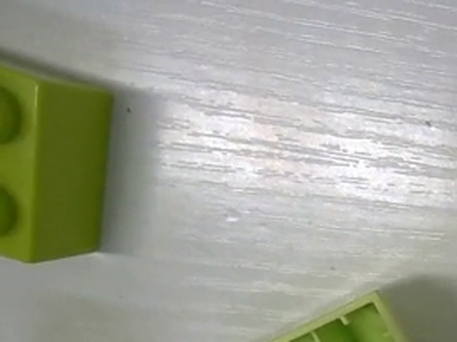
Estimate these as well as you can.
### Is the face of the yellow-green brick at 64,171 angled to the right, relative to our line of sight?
yes

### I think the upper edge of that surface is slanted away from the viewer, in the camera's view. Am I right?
no

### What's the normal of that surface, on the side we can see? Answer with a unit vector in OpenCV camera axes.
(0.87, 0.23, -0.43)

